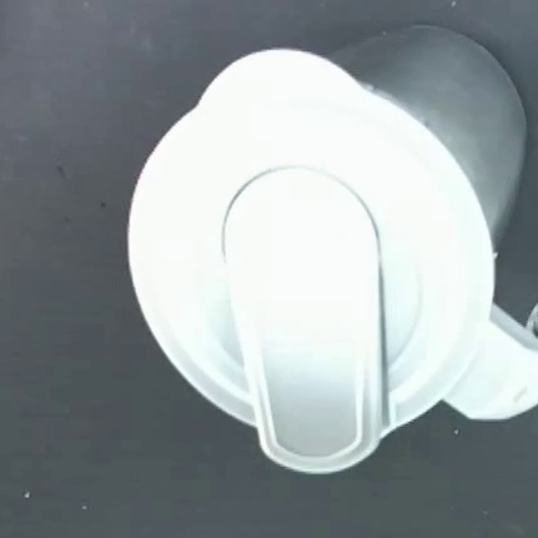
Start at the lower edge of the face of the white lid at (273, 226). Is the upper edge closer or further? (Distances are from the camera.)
closer

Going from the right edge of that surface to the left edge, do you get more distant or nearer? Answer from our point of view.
more distant

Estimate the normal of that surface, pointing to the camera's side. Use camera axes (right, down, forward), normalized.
(-0.39, 0.19, -0.90)

